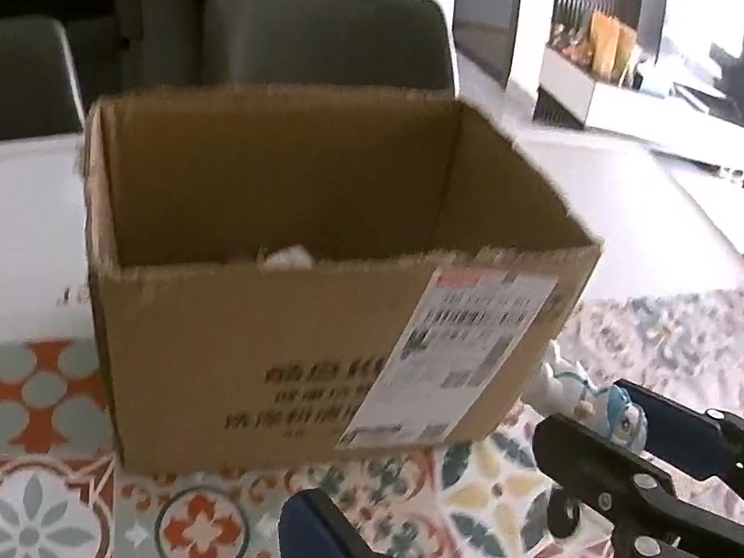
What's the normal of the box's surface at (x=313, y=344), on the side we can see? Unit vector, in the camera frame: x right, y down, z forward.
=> (0.31, 0.68, -0.66)
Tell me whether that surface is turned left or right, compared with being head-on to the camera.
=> right
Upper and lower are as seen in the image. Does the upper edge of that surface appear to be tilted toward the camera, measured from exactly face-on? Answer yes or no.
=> yes
